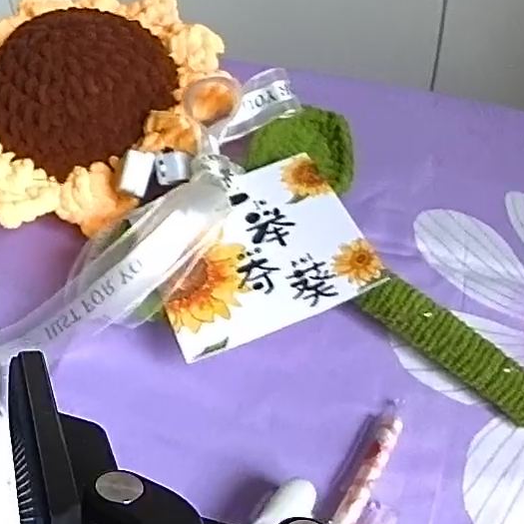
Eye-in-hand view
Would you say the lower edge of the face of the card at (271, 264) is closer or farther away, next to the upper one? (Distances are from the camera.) closer
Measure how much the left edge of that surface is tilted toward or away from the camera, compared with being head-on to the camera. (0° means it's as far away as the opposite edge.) 6 degrees toward the camera
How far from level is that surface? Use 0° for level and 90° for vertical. 8 degrees
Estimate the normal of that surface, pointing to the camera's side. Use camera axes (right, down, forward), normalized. x=0.08, y=-0.54, z=-0.84
